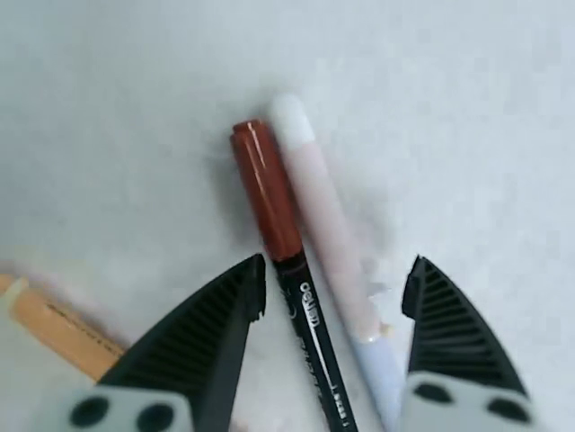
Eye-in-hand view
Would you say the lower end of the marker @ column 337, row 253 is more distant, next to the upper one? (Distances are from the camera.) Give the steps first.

Ends: lower column 401, row 428; upper column 279, row 95
Axis, upper to lower (right, down, forward): [0.35, 0.92, 0.17]
Result: yes

